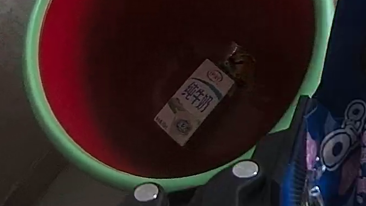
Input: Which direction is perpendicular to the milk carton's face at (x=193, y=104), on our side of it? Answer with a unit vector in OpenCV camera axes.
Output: [-0.19, -0.22, -0.96]
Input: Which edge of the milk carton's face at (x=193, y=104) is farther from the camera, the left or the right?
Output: left
